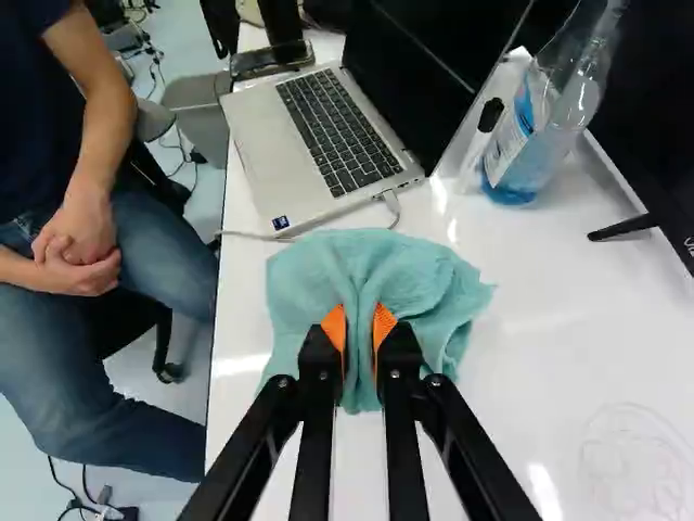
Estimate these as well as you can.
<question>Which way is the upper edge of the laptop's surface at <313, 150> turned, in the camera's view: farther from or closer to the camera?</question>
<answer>Farther</answer>
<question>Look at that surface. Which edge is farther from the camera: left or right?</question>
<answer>Left</answer>
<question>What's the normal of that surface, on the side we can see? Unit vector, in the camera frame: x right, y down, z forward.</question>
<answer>[-0.08, -0.45, -0.89]</answer>
